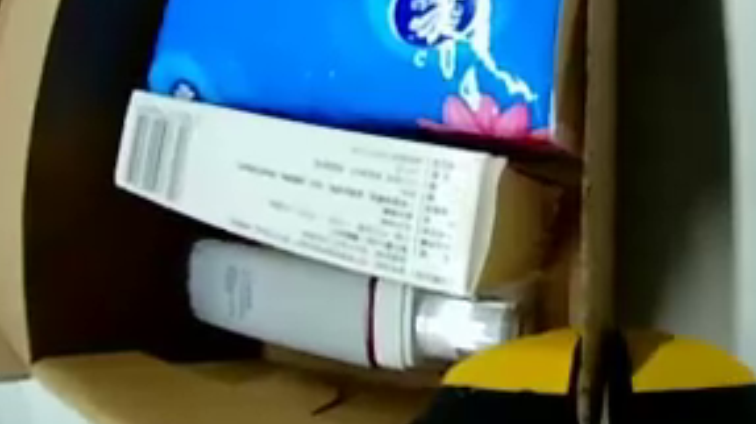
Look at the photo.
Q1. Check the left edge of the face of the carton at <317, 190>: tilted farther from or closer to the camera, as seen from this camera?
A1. farther

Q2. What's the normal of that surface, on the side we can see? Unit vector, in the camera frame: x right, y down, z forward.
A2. (-0.48, -0.04, -0.87)

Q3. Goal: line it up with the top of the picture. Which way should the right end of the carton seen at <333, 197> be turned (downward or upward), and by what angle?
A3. turn it up by 14 degrees

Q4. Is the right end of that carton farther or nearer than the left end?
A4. nearer

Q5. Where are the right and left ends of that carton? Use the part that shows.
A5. <553, 241> and <121, 134>

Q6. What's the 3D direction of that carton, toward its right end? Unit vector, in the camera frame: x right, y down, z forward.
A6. (0.86, 0.18, -0.47)

